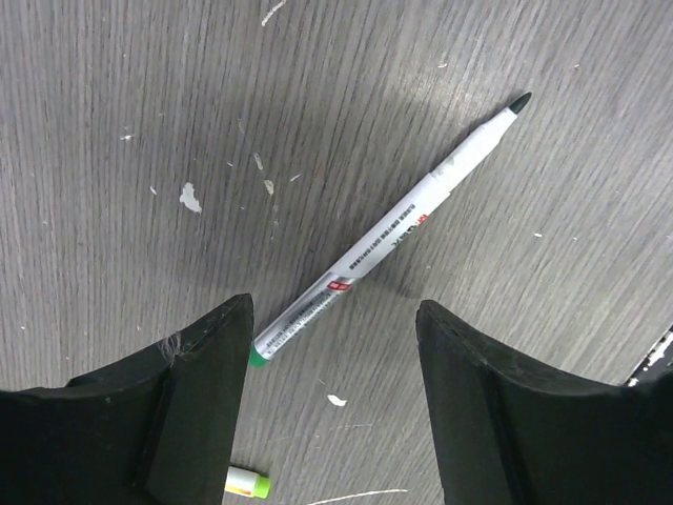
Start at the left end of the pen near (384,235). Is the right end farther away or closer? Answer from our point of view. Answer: closer
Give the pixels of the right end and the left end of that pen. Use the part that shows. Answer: (532,95) and (250,363)
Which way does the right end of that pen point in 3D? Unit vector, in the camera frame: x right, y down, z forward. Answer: (0.67, -0.66, -0.33)
